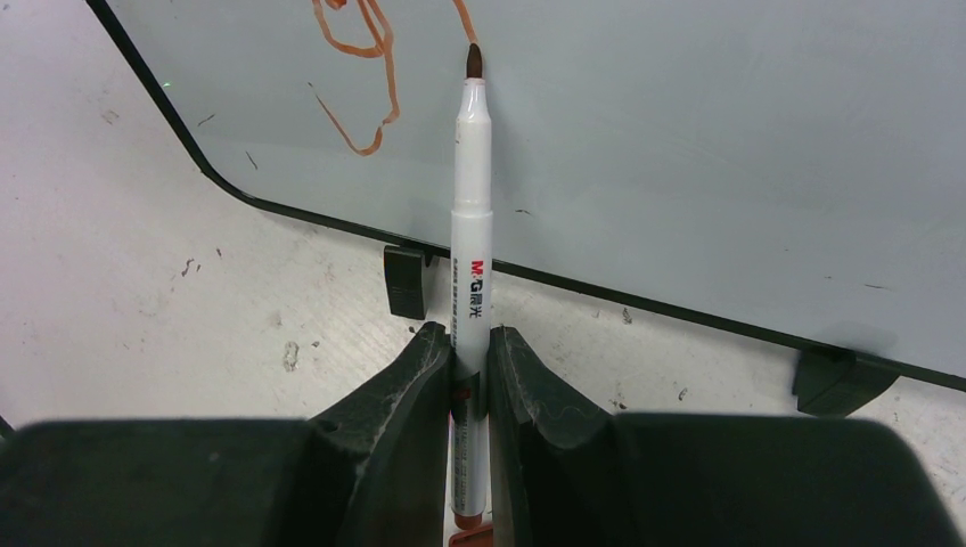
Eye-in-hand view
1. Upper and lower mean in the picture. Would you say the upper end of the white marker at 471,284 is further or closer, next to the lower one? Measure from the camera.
Closer.
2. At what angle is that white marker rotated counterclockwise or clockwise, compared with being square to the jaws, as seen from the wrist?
1 degree clockwise.
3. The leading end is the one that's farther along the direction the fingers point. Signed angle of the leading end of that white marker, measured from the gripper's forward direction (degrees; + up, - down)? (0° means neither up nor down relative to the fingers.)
57
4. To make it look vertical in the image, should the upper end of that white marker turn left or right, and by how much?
Turn it 1 degree left.
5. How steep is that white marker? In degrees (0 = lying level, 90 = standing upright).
22 degrees.
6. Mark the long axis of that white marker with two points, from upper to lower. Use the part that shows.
476,43 and 467,529
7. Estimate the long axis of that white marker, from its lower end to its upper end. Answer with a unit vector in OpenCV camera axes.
x=0.02, y=-0.96, z=-0.29
